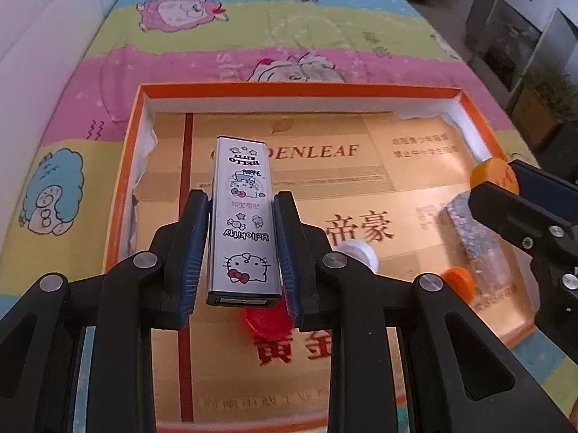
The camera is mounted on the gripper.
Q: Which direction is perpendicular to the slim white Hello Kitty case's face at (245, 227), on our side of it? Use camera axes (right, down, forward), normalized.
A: x=0.30, y=-0.54, z=-0.78
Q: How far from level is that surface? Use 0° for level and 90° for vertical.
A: 11°
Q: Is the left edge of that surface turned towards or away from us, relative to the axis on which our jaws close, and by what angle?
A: 11° towards us
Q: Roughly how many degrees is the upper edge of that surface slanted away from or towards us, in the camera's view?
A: 31° away from us
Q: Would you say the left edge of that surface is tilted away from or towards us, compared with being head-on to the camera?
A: Towards us
